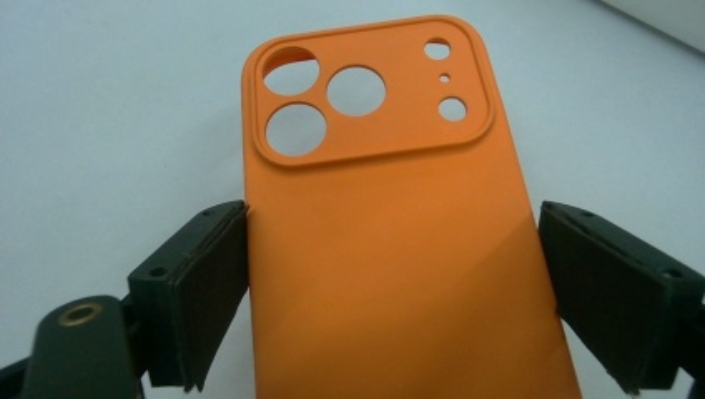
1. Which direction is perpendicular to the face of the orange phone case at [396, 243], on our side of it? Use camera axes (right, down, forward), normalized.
x=-0.04, y=-0.22, z=-0.97
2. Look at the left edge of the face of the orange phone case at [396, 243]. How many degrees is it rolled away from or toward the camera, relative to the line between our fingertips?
2 degrees away.
